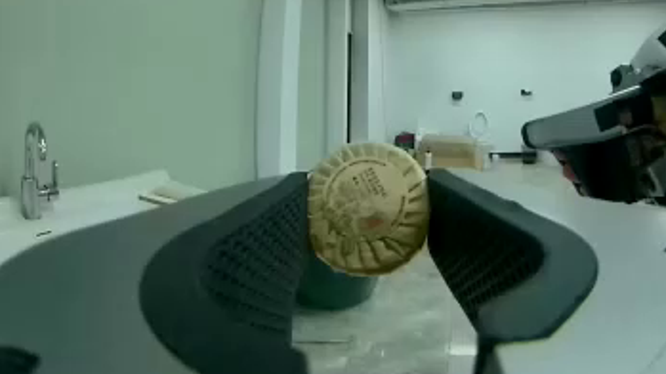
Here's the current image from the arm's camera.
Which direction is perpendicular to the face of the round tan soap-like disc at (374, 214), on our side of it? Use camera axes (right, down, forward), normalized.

[-0.15, -0.09, -0.98]

